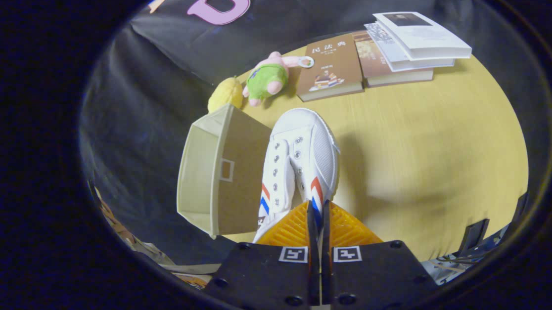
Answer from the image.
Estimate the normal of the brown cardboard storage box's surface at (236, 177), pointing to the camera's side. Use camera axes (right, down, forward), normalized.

x=0.77, y=-0.11, z=-0.62

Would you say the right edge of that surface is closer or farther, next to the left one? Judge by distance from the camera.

Farther.

